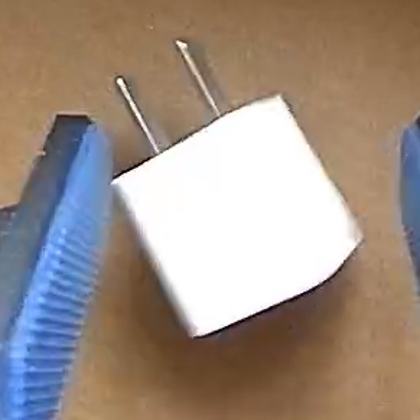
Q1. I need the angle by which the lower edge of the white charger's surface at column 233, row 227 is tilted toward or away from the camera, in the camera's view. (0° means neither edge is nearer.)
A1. 3 degrees away from the camera

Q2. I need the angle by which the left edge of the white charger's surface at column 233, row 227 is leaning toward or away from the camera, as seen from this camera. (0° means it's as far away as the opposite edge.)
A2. 5 degrees away from the camera

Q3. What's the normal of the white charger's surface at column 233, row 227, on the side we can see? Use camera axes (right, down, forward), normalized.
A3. [-0.12, 0.03, -0.99]

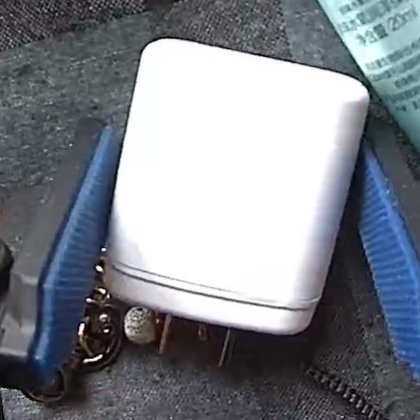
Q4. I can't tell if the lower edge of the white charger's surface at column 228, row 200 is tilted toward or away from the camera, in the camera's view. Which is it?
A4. away from the camera

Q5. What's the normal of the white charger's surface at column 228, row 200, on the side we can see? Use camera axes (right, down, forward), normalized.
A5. [-0.06, 0.24, -0.97]

